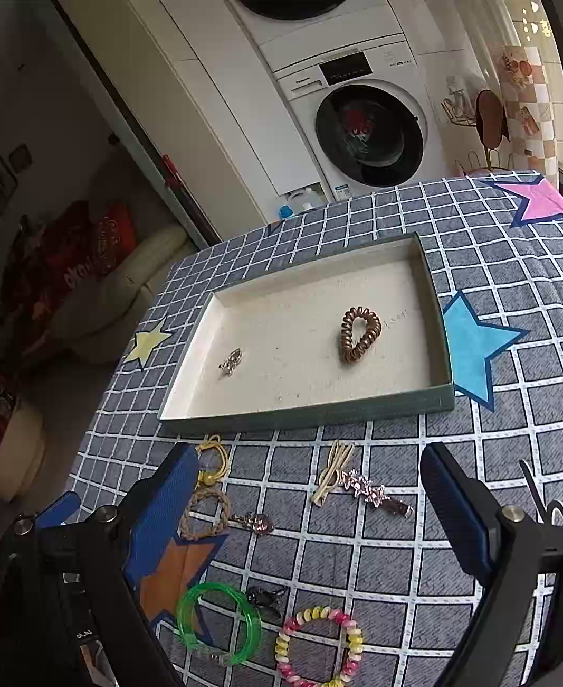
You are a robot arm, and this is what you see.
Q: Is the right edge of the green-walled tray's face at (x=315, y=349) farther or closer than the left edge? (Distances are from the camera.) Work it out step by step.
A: Normal (right, down, forward): (-0.46, -0.63, -0.63)
Result: closer
